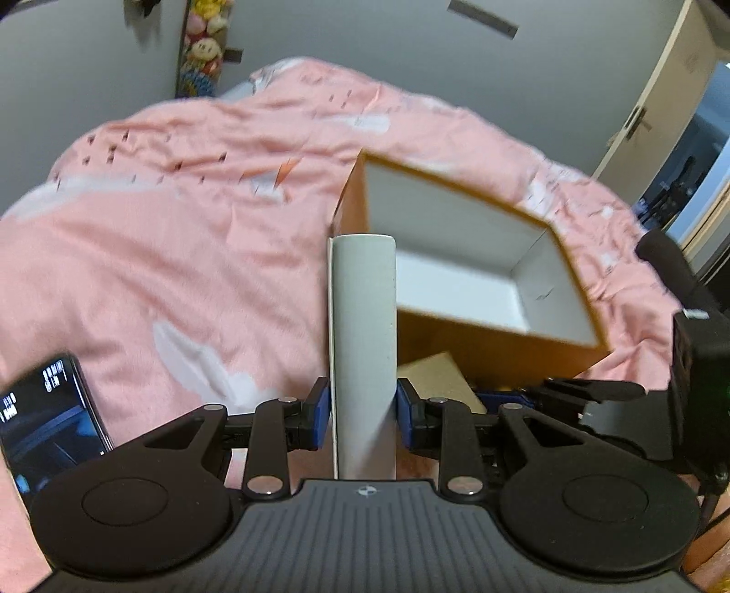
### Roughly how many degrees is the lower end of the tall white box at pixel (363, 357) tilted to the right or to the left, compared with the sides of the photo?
0 deg

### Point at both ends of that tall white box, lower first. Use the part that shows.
(364, 480) and (363, 234)

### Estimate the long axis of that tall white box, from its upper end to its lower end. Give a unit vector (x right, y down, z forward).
x=0.00, y=1.00, z=0.01

